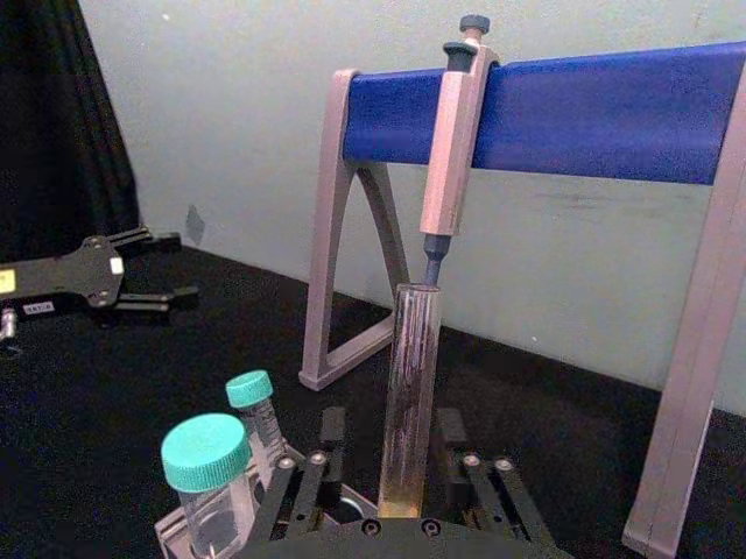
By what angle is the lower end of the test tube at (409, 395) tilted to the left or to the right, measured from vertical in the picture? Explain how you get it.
Ends: lower (397, 519); upper (420, 284)
Result: To the left by 6 deg.
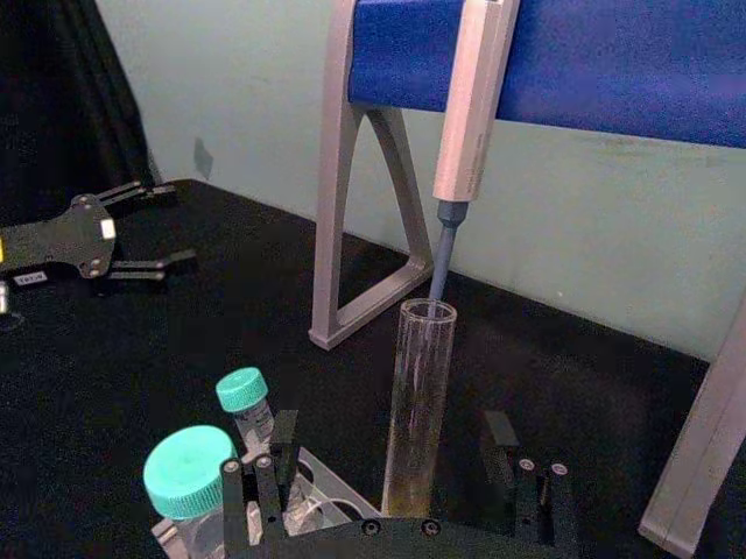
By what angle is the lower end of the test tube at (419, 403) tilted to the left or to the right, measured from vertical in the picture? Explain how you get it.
Ends: lower (404, 518); upper (432, 299)
Result: To the left by 7 deg.
